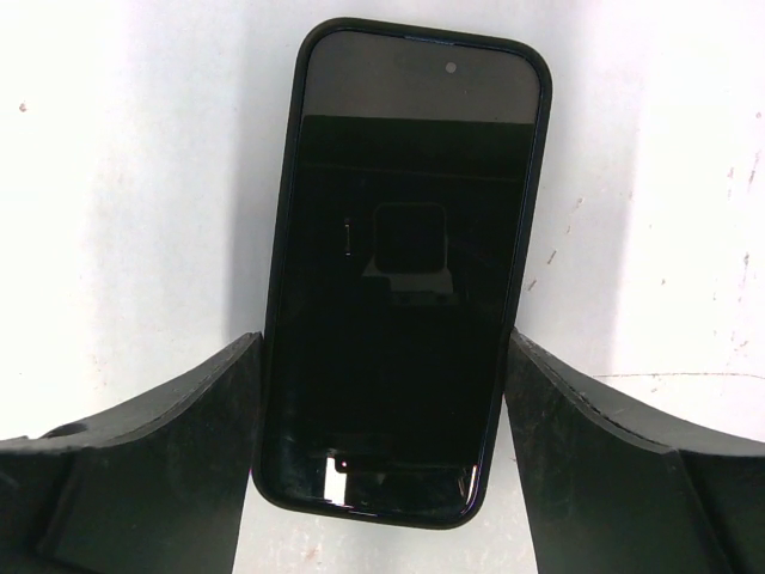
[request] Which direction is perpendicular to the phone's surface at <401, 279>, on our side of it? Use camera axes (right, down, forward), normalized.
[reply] [-0.01, 0.10, -1.00]
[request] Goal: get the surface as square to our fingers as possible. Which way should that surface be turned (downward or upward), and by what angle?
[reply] turn it down by 45 degrees
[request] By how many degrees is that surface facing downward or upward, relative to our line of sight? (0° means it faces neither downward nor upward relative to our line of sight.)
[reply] down by 5 degrees
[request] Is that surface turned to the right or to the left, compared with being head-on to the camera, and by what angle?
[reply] right by 2 degrees
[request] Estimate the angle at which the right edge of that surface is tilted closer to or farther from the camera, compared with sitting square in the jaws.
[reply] farther by 1 degree
